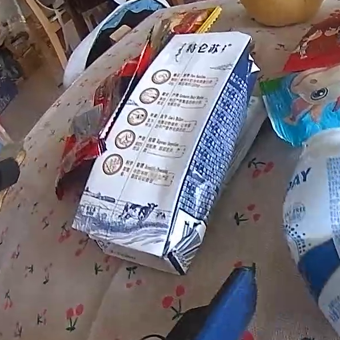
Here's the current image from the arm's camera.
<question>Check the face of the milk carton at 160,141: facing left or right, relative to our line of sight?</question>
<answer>left</answer>
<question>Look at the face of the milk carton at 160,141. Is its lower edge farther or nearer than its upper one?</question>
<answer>nearer</answer>
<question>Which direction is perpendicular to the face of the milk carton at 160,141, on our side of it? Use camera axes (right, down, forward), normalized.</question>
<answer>x=-0.28, y=-0.52, z=-0.81</answer>
